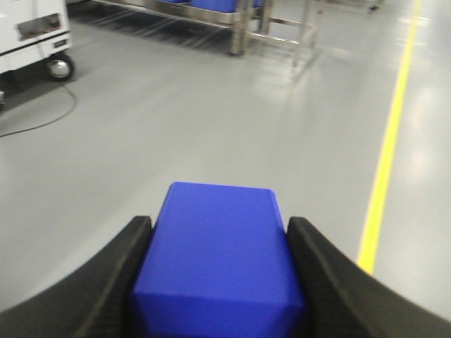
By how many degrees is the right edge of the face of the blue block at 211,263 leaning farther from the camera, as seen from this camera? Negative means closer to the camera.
1

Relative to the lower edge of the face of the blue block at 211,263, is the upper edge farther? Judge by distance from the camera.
Yes.

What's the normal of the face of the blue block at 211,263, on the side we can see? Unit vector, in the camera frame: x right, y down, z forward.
(0.02, -0.94, -0.33)

